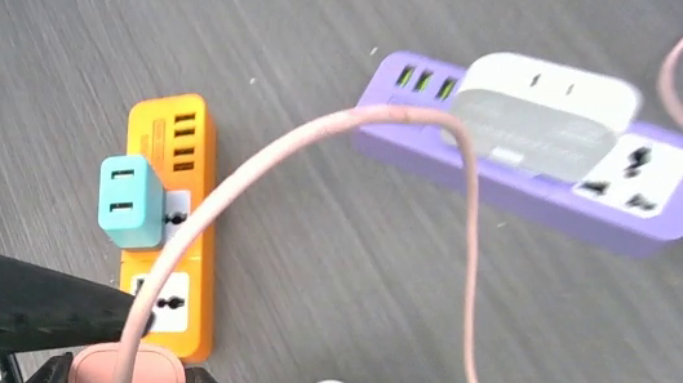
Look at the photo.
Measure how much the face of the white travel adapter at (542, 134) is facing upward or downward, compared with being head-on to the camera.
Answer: Downward by 56 degrees
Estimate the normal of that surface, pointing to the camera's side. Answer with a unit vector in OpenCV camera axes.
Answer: (-0.41, 0.83, -0.38)
